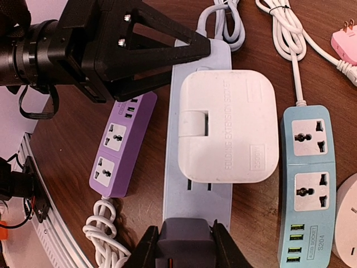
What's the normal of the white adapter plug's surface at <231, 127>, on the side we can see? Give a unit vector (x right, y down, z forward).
(-0.19, -0.18, -0.96)

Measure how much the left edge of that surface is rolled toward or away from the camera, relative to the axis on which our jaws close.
9 deg away

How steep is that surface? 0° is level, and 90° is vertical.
15 deg

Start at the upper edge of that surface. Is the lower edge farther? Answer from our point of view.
no

